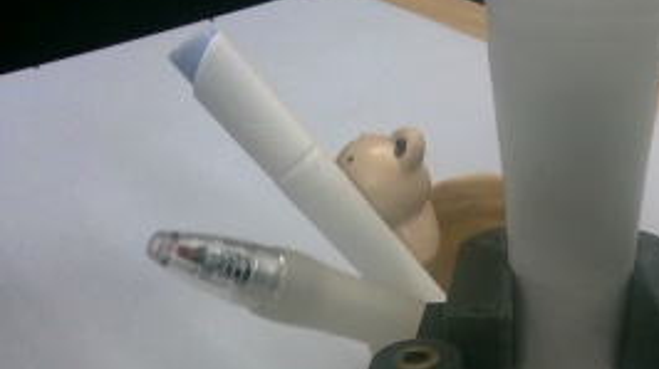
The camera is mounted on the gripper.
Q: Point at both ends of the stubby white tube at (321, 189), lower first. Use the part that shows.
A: (428, 310) and (189, 41)
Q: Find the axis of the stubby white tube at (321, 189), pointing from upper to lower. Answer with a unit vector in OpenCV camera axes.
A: x=0.62, y=0.75, z=0.25
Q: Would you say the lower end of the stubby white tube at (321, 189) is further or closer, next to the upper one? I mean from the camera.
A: Further.
